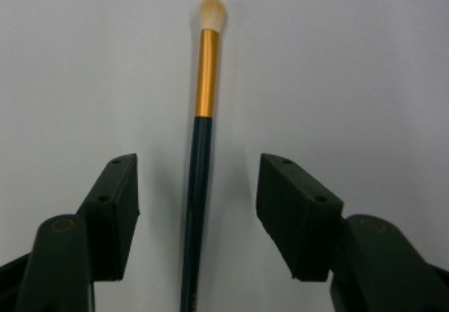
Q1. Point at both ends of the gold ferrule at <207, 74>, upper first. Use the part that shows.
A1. <210, 29> and <204, 116>

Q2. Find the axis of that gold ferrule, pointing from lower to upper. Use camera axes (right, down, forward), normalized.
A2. (0.07, -1.00, 0.04)

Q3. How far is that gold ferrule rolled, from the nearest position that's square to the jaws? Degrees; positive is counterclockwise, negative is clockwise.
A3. -4

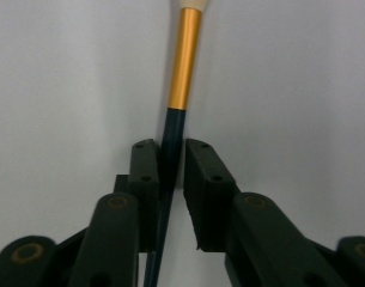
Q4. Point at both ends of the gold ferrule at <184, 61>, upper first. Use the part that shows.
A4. <193, 9> and <176, 109>

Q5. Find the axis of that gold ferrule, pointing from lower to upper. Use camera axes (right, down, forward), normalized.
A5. (0.18, -0.97, -0.17)

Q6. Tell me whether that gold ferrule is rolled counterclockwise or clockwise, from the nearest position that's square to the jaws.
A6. Clockwise

